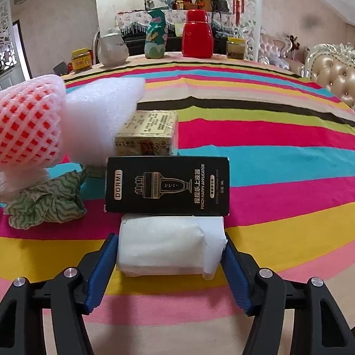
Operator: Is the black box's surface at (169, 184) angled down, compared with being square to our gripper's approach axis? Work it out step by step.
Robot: Normal (right, down, forward): (0.01, -0.11, -0.99)
Fingers: (-0.05, -0.19, 0.98)
Result: No.
